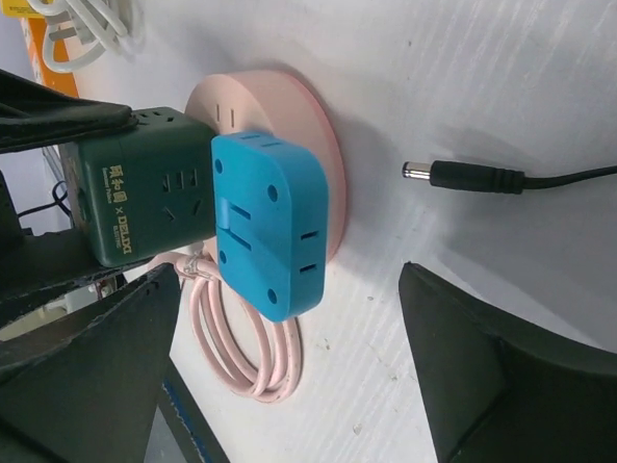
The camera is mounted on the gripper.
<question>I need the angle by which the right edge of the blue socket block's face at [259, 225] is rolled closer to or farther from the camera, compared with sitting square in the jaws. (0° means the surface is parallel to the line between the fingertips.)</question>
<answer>51 deg closer</answer>
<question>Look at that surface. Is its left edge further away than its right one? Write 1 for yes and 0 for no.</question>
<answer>1</answer>
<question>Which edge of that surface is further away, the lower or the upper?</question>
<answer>lower</answer>
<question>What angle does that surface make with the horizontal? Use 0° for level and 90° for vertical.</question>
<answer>2 deg</answer>
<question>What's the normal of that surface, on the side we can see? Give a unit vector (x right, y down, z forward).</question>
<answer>x=-0.76, y=0.26, z=-0.59</answer>
